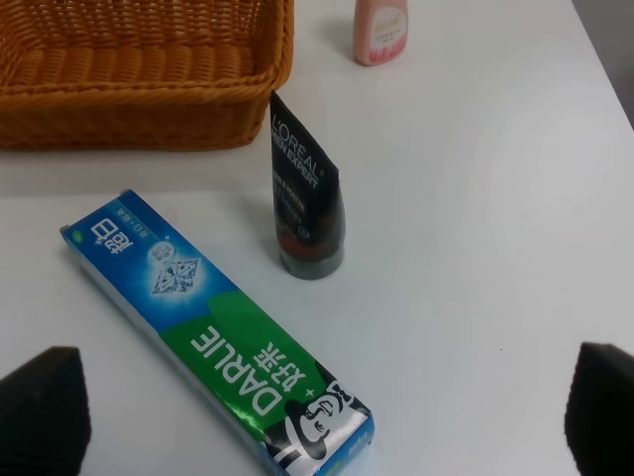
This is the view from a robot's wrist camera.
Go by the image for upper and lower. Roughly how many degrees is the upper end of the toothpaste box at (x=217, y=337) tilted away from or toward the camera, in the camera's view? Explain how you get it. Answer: Ends: upper (x=87, y=205); lower (x=346, y=469)
Axis, lower to upper (right, down, forward): [-0.70, -0.57, 0.42]
Result: Away from the camera by 28 degrees
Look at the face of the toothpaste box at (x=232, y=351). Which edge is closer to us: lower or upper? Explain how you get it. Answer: Normal (right, down, forward): [-0.01, -0.58, -0.81]
Result: The lower edge
